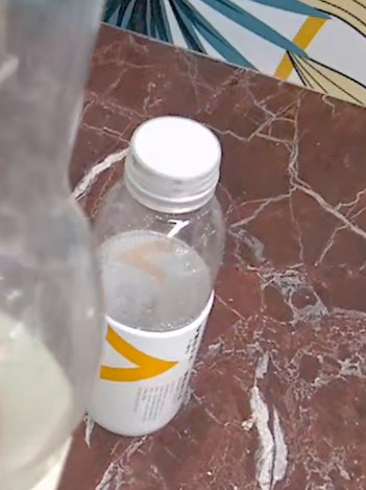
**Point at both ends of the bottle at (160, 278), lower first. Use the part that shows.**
(140, 438) and (181, 117)

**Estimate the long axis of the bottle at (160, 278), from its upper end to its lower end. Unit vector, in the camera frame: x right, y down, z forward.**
[-0.12, 0.80, 0.58]

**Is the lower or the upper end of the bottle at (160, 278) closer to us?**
upper

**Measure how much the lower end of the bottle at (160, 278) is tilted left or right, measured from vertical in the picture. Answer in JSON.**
{"direction": "left", "degrees": 7}

